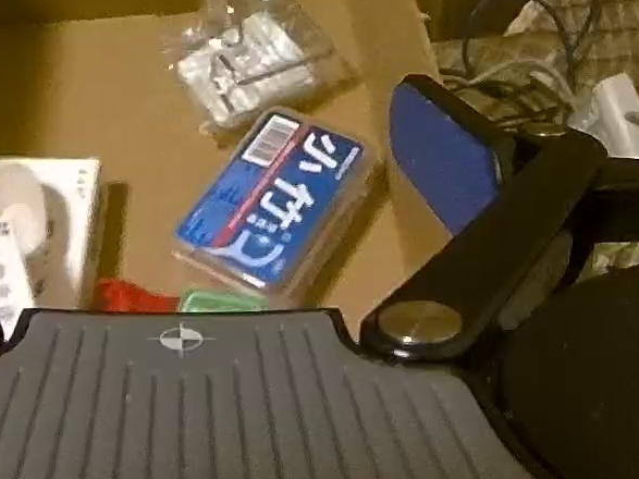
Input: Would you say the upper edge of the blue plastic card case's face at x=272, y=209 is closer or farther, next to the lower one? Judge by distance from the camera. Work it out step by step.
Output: Normal (right, down, forward): [-0.03, -0.49, -0.87]
Result: Farther.
